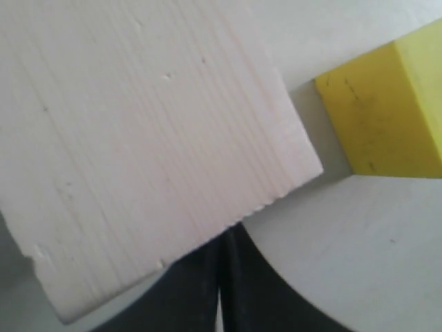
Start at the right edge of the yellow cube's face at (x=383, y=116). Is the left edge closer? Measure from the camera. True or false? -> False
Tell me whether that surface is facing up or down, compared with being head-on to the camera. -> Down
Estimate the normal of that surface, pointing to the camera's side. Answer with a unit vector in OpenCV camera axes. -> [-0.87, 0.42, -0.25]
